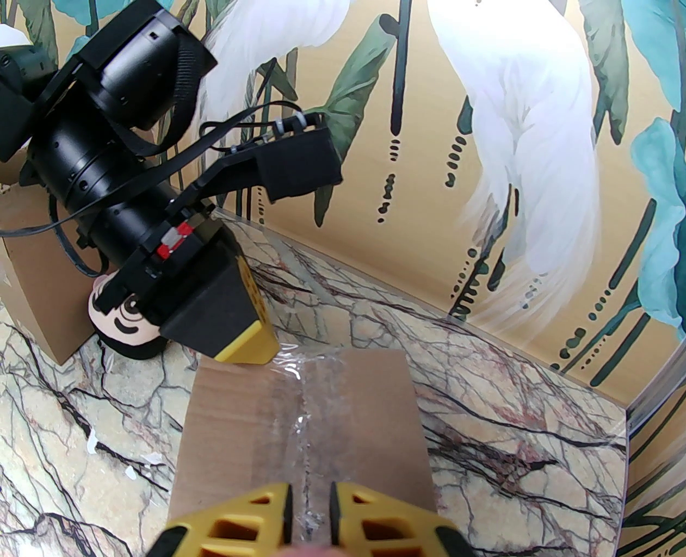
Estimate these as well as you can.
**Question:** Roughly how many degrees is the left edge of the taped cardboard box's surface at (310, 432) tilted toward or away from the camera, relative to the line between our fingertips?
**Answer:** 3° toward

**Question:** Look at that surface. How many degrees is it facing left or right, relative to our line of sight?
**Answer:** 2° right

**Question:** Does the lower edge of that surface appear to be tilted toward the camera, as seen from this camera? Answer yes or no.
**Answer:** yes

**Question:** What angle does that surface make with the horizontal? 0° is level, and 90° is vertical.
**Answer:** 5°

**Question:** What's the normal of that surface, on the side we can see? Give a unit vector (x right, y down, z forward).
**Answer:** [0.09, -0.78, -0.62]

